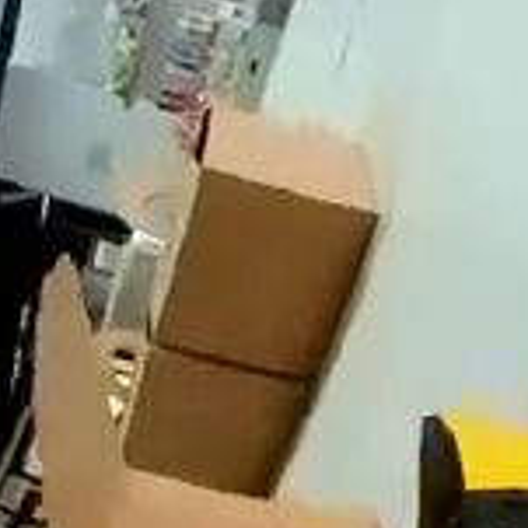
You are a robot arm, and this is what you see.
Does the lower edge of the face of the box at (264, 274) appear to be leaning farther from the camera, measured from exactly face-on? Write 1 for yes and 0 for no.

1

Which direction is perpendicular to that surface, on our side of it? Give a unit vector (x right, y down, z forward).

[0.03, 0.45, -0.89]

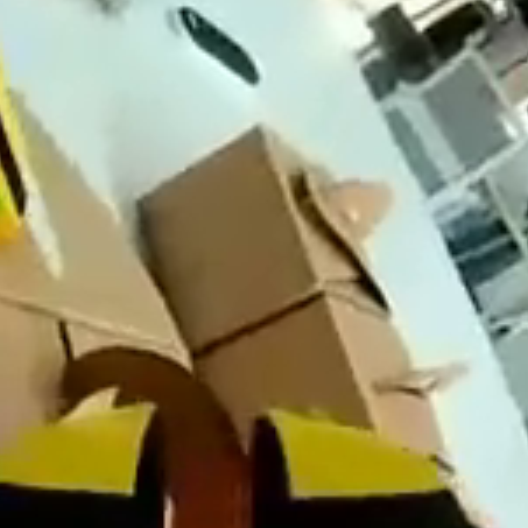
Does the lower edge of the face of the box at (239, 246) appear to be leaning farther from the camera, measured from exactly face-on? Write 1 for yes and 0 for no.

0

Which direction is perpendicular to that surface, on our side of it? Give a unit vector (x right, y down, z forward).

[-0.51, -0.19, -0.84]

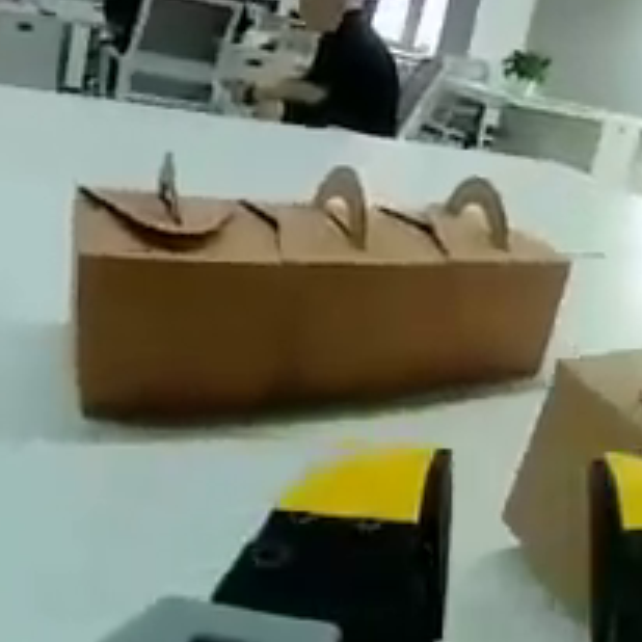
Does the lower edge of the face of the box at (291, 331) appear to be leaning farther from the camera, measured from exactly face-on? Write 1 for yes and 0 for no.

1

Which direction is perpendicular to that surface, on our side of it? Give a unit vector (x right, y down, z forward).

[0.40, 0.46, -0.79]

